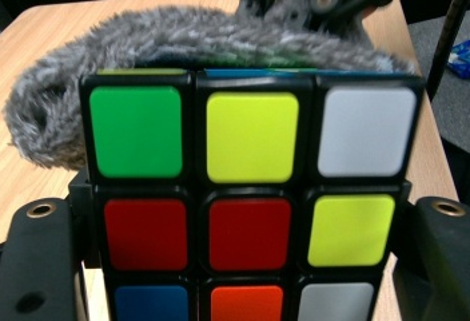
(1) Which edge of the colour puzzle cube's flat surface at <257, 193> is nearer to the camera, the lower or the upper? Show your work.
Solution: Normal (right, down, forward): [0.07, 0.31, -0.95]
Result: the upper edge
